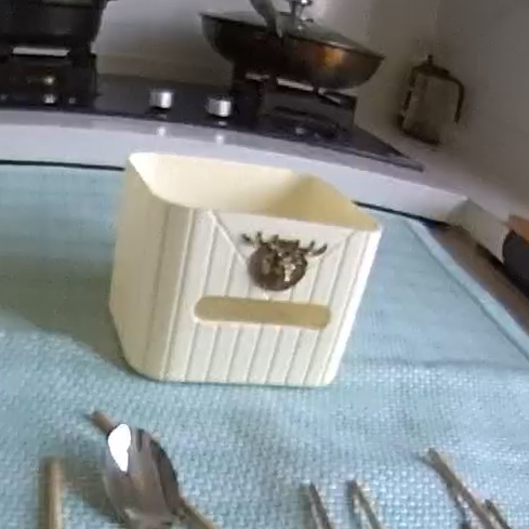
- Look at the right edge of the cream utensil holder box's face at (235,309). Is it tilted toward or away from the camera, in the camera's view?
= Away.
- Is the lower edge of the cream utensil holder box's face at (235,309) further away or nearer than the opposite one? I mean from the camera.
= Further away.
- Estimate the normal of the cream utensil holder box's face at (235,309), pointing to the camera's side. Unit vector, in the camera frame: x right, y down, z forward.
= [0.32, 0.43, -0.84]
